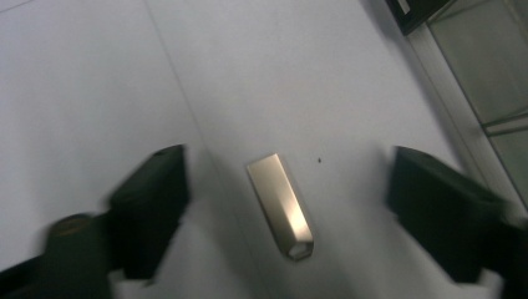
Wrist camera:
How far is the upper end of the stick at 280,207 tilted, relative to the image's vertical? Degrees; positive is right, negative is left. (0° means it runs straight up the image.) -22
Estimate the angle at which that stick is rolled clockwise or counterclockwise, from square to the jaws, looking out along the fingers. 25° counterclockwise
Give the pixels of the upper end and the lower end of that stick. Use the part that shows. 261,159 and 302,259
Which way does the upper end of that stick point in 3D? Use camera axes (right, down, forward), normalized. [-0.38, -0.92, 0.12]
